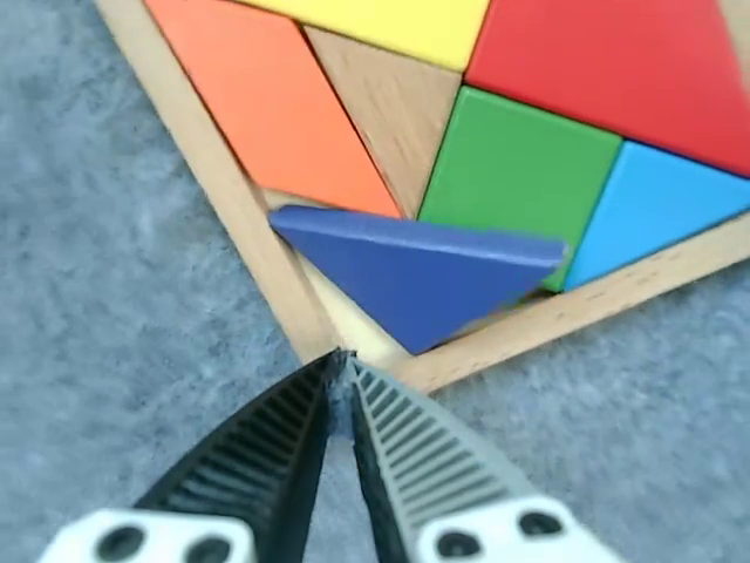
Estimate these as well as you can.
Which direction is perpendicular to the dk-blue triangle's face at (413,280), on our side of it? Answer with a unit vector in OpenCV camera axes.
(-0.31, 0.52, -0.79)

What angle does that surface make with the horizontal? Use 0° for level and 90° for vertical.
23°

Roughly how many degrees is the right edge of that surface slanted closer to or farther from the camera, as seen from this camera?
closer to the camera by 18°

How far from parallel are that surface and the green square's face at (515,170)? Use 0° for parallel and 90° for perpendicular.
22°

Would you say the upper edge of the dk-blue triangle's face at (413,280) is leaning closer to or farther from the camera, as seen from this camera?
closer to the camera

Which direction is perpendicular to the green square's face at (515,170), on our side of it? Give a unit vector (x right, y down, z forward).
(-0.11, 0.25, -0.96)

